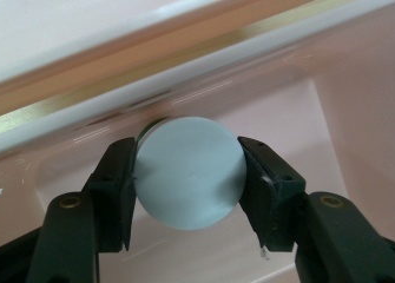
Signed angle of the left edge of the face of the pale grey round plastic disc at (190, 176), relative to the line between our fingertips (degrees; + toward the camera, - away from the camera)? 3
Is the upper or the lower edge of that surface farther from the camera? The lower edge
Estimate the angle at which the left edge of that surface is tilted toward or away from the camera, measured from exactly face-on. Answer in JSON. {"direction": "toward", "degrees": 9}
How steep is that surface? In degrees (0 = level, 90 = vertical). 4 degrees
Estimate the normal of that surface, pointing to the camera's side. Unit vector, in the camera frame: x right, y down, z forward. [0.18, 0.08, -0.98]
